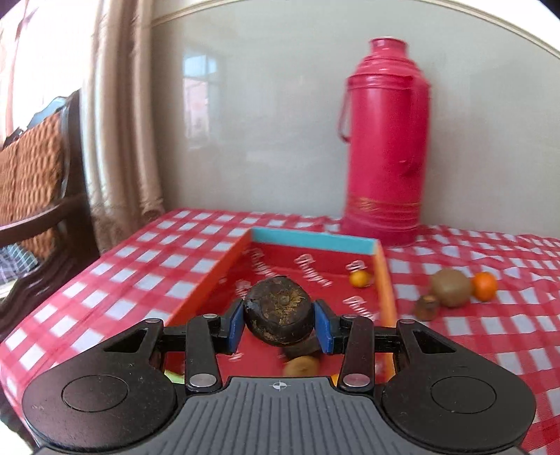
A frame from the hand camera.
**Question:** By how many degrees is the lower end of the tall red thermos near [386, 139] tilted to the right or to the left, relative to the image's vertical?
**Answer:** To the left by 4 degrees

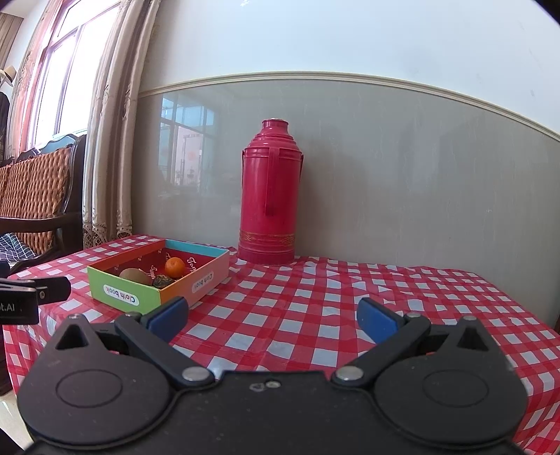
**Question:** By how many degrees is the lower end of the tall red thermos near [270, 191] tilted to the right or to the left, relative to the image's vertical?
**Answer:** To the left by 4 degrees

